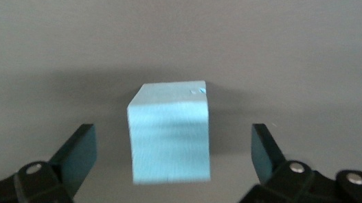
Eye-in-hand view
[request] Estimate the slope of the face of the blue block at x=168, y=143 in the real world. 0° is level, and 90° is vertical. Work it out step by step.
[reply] Normal (right, down, forward): (0.01, 0.34, -0.94)
Up: (-0.02, 0.33, -0.94)
Result: 2 degrees
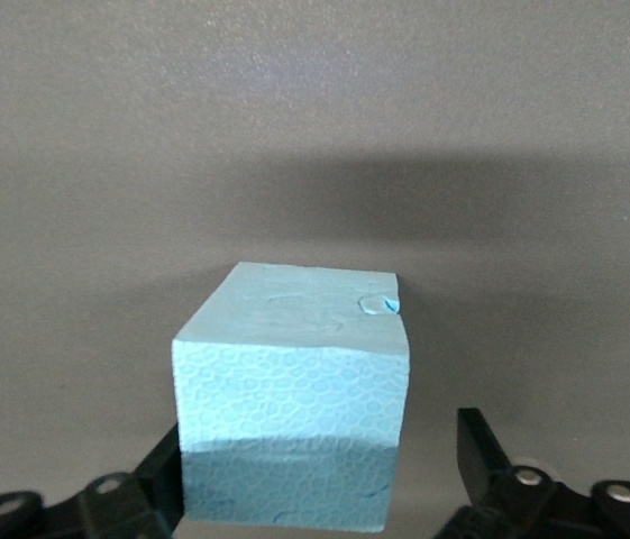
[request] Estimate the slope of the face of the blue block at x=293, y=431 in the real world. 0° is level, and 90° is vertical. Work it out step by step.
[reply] Normal (right, down, forward): (-0.10, 0.32, -0.94)
Up: (-0.10, 0.33, -0.94)
Result: 1 degree
